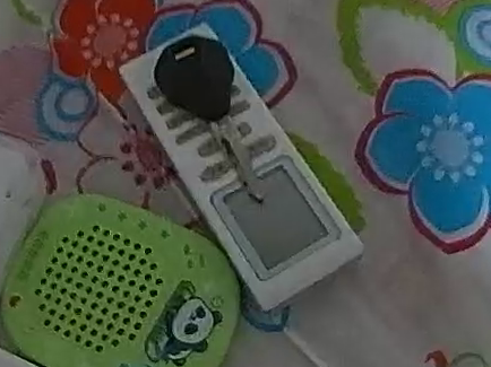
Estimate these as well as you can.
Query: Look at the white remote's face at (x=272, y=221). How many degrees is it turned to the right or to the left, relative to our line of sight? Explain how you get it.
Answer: Normal (right, down, forward): [-0.06, -0.38, -0.92]
Result: 1 degree left
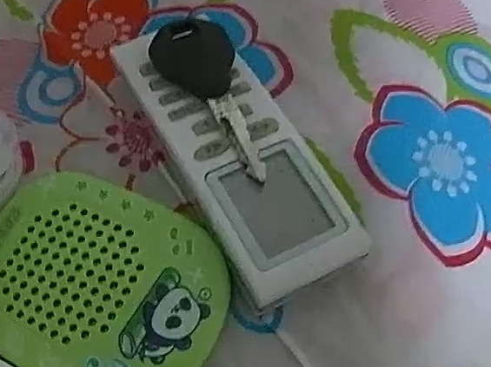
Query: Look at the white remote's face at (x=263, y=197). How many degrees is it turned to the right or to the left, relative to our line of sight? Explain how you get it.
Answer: Normal (right, down, forward): [0.08, -0.49, -0.87]
Result: 7 degrees right
